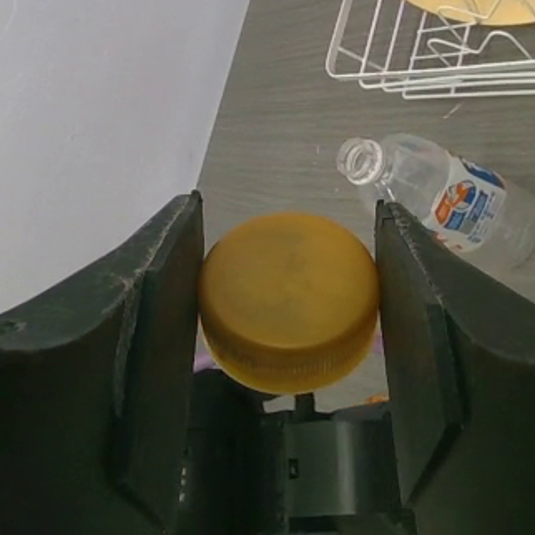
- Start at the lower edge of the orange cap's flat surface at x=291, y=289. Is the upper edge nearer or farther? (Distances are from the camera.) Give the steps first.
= Normal (right, down, forward): [-0.03, -0.60, -0.80]
Result: Farther
